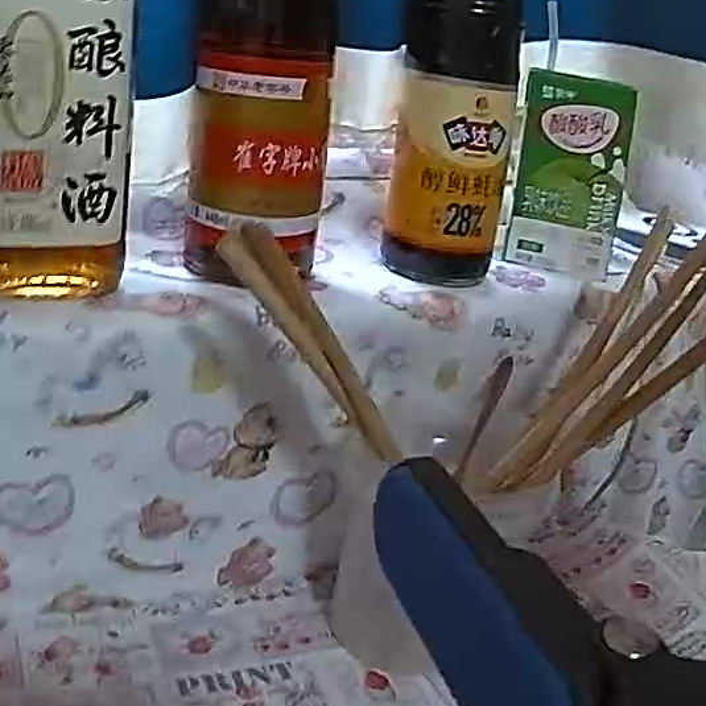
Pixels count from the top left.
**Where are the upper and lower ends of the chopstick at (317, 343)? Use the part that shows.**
(235, 225) and (395, 463)

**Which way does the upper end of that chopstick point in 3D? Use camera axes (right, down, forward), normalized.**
x=-0.44, y=-0.67, z=-0.60

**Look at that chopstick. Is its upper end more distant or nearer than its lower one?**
nearer

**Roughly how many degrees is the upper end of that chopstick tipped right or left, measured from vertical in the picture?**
34° left

